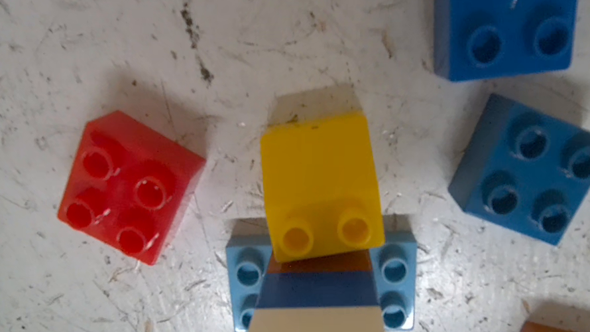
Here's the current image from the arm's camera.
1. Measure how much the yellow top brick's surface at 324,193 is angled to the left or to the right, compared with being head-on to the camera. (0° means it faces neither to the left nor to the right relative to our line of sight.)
1 degree to the left
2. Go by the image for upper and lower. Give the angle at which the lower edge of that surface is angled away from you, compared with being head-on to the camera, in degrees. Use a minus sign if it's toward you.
-3
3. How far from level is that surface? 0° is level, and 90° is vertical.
19 degrees
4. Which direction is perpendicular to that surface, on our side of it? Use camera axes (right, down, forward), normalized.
x=-0.08, y=-0.11, z=-0.99
